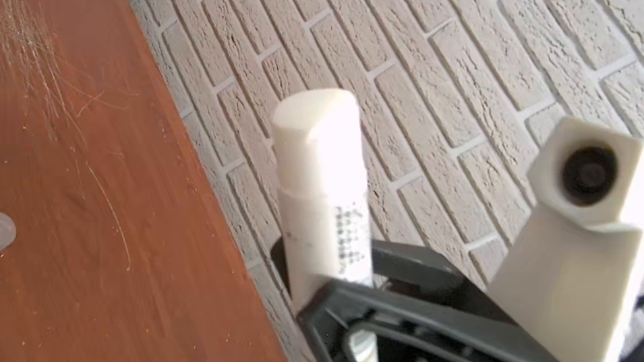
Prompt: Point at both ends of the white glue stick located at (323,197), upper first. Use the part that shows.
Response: (313,89) and (333,312)

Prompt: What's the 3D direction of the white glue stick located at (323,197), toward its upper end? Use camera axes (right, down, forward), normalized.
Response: (-0.08, -0.88, -0.48)

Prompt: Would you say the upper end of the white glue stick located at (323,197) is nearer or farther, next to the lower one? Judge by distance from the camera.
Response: nearer

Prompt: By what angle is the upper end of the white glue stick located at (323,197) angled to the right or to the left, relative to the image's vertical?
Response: to the left by 5 degrees

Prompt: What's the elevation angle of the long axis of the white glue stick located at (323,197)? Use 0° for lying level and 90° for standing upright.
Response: 27 degrees

